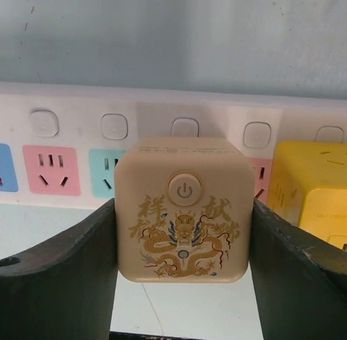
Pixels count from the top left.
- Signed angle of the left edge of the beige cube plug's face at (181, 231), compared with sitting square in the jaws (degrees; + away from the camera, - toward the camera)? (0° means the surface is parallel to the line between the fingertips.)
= -3
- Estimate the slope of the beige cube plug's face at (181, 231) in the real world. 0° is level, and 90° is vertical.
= 11 deg
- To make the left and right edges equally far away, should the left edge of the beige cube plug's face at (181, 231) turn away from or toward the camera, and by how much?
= turn it 2 deg away from the camera
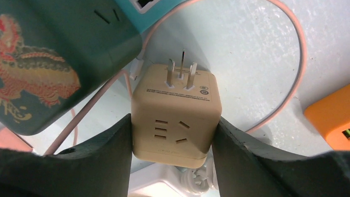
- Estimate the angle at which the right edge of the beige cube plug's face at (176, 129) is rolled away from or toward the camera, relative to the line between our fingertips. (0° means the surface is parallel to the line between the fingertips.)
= 4 deg toward
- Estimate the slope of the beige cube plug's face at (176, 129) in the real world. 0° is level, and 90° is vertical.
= 3 deg
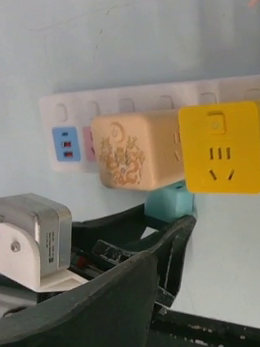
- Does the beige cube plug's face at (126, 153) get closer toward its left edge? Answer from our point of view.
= nope
